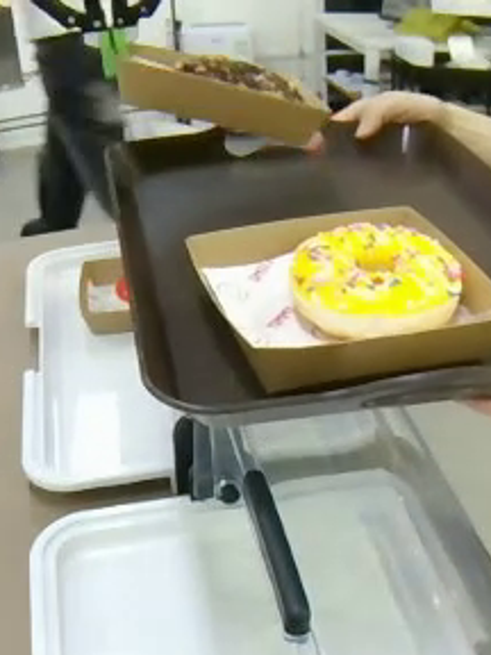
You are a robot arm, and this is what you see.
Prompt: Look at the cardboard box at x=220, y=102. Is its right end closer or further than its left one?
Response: further

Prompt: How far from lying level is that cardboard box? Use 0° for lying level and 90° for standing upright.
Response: 26°

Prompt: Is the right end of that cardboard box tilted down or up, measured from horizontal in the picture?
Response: down

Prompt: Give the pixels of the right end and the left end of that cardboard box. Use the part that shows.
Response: x=323, y=134 and x=116, y=76

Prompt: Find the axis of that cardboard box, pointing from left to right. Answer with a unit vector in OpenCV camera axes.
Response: [0.93, 0.22, 0.30]

